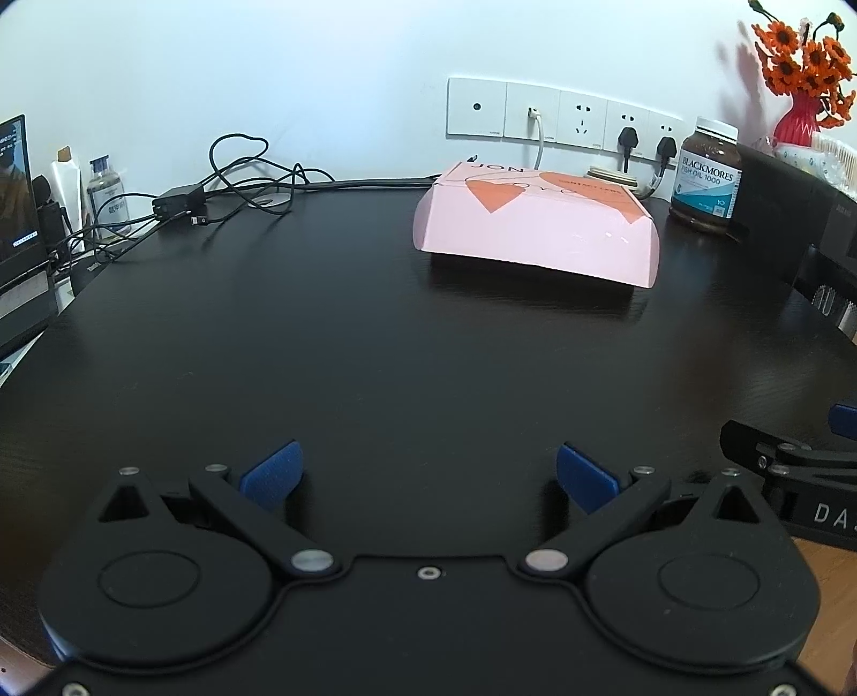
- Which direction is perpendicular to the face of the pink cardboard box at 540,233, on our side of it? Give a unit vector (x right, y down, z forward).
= [-0.17, -0.02, -0.99]
